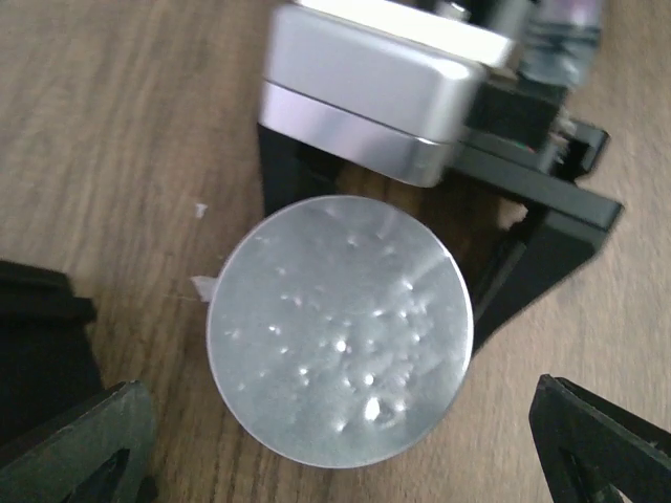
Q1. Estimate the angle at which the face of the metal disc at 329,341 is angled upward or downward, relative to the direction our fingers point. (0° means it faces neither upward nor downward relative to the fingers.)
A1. Up by 40 deg

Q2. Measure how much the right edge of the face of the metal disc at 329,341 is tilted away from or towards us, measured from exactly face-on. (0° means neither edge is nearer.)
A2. Towards by 9 deg

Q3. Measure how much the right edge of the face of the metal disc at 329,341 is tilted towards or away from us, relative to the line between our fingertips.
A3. Towards by 8 deg

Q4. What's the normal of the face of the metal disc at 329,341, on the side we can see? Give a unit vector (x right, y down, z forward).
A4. x=-0.15, y=-0.27, z=-0.95

